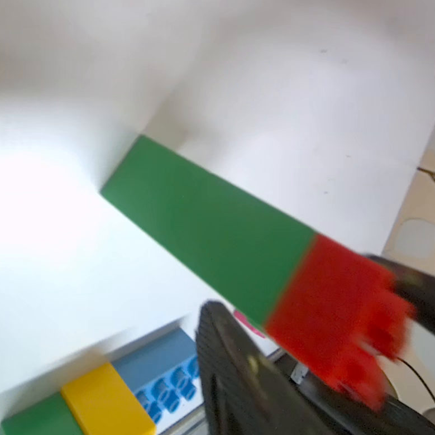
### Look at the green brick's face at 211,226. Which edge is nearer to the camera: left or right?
The right edge

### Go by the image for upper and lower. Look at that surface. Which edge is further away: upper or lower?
The upper edge

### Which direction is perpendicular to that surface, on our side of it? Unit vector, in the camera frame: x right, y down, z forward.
x=-0.20, y=-0.24, z=-0.95

